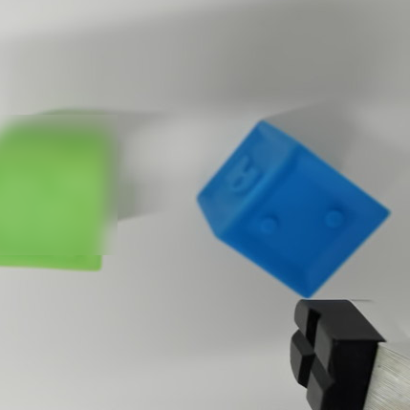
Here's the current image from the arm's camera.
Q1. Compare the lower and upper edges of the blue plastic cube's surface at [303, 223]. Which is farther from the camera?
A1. the lower edge

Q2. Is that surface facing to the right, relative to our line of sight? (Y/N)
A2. Y

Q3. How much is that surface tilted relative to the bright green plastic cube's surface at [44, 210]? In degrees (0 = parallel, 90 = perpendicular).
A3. 6 degrees

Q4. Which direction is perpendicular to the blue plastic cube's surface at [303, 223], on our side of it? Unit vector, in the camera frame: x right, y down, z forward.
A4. [0.09, 0.32, -0.94]

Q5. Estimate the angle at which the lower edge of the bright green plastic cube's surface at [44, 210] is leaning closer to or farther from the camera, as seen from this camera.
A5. 20 degrees farther from the camera

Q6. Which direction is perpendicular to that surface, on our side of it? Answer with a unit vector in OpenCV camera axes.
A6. [0.19, 0.32, -0.93]

